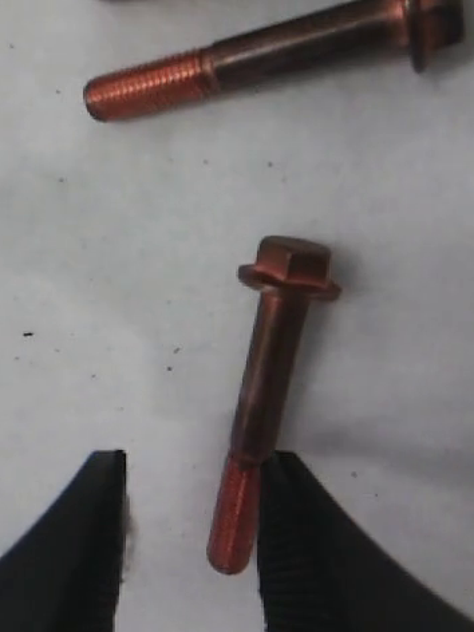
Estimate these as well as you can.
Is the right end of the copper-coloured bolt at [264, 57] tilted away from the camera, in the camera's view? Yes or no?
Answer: no
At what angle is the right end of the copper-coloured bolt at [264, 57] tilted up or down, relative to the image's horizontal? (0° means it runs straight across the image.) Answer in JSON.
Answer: {"direction": "up", "degrees": 13}
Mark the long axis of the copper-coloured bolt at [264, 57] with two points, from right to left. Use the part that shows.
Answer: [462, 9] and [85, 99]
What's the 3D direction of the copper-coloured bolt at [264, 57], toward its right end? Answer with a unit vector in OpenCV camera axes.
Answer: (0.94, -0.08, -0.32)
